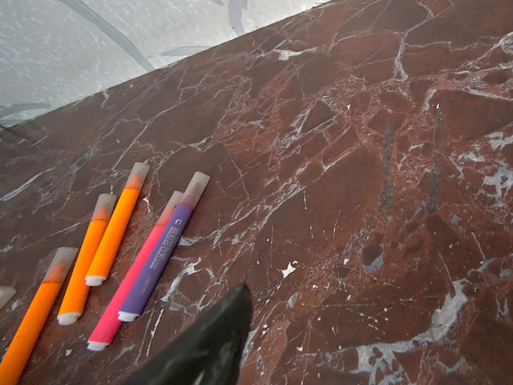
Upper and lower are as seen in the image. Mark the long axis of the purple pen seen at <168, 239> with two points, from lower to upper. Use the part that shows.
<125, 321> and <203, 173>
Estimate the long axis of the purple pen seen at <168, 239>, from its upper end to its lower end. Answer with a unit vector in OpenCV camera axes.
(-0.32, 0.90, -0.30)
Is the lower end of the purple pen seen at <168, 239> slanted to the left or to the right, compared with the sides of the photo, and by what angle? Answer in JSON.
{"direction": "left", "degrees": 28}
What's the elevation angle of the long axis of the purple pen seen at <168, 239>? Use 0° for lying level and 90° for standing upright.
0°
